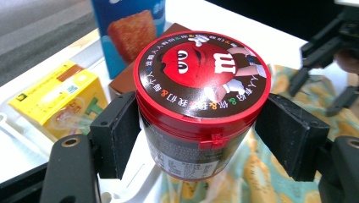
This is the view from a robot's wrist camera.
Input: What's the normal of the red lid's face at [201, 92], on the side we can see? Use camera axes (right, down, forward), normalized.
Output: (0.04, -0.55, -0.83)
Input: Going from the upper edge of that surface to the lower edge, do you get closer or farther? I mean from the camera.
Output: closer
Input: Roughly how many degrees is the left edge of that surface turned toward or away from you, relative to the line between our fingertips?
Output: toward by 2 degrees
